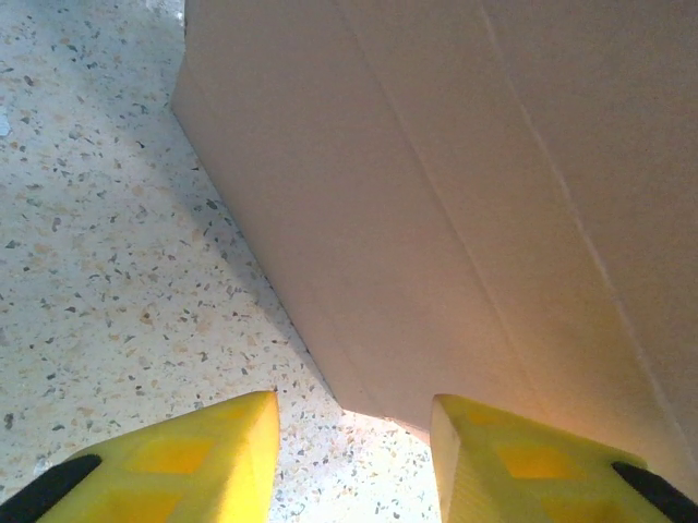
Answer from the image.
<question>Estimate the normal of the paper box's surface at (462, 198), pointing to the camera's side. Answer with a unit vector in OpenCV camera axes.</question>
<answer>[-0.78, 0.44, -0.44]</answer>
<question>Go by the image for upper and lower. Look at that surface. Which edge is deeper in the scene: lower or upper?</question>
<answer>The lower edge.</answer>
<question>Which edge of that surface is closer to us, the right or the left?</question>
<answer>The right edge.</answer>
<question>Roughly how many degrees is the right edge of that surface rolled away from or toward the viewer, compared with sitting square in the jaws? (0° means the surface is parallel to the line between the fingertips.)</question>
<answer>51° toward the viewer.</answer>
